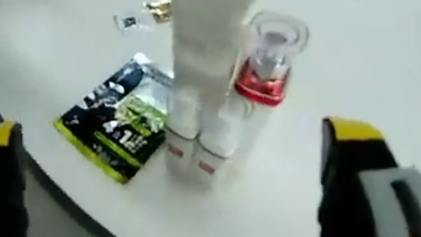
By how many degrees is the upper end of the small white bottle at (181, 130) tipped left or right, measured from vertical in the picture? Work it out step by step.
Ends: upper (186, 88); lower (176, 173)
Result: 7 degrees right
